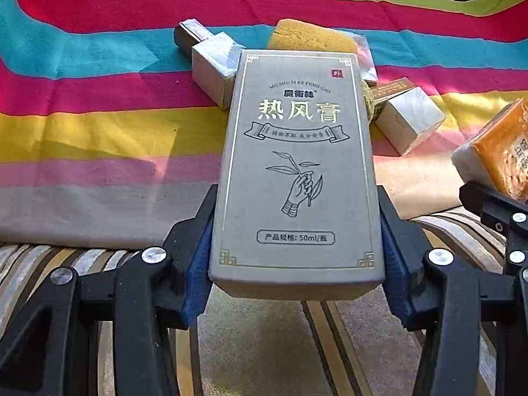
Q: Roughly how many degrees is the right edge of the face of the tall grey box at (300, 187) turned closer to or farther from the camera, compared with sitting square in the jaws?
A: Farther by 2 deg
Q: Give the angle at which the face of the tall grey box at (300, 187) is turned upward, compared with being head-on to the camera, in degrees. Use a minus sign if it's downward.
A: 23
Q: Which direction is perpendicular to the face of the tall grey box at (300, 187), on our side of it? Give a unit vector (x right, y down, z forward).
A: (-0.04, -0.37, -0.93)
